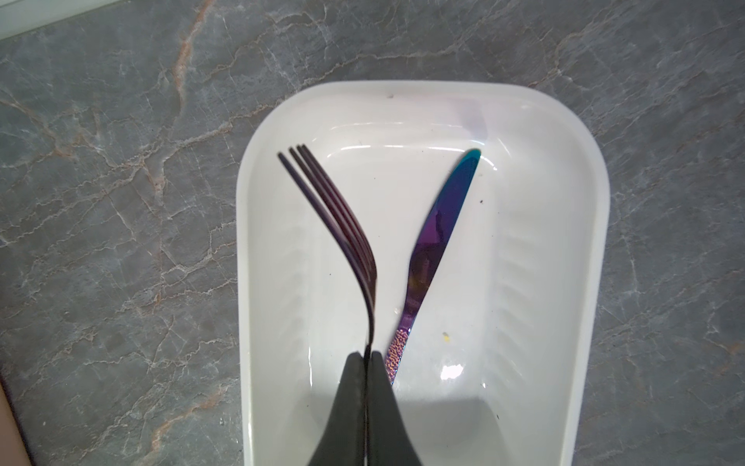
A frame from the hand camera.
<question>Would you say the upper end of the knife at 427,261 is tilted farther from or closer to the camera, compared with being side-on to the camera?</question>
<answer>closer</answer>
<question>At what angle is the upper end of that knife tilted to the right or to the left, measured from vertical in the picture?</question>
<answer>right by 20°</answer>
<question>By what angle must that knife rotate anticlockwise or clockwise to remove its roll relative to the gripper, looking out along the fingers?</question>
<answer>turn it anticlockwise by 19°</answer>
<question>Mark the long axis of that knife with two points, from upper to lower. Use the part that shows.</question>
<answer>469,146 and 384,378</answer>
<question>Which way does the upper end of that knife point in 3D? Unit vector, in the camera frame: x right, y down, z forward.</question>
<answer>(0.32, -0.93, -0.19)</answer>
